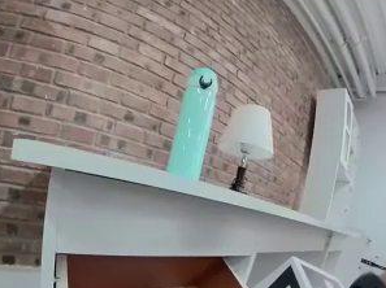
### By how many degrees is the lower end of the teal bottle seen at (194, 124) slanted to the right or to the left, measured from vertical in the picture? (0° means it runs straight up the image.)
12 deg left

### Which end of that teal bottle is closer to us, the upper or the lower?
lower

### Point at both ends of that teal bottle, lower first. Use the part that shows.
(183, 176) and (205, 68)

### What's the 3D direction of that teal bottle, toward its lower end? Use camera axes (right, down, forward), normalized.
x=-0.20, y=0.96, z=-0.19

